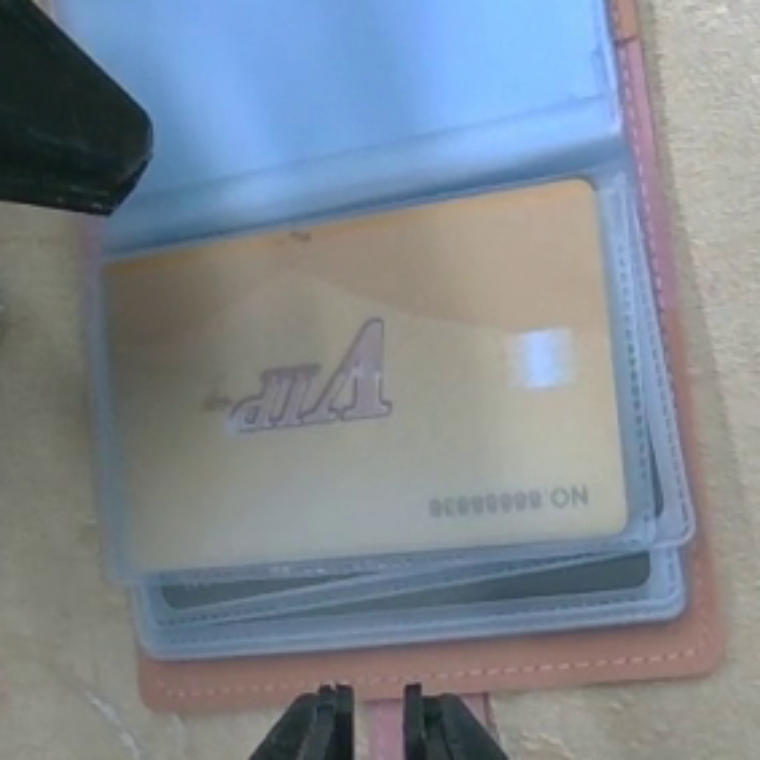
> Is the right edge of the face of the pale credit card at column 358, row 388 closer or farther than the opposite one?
Closer.
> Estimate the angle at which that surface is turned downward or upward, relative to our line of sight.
2° up.
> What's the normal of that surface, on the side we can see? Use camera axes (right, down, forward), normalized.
(-0.32, -0.04, -0.94)
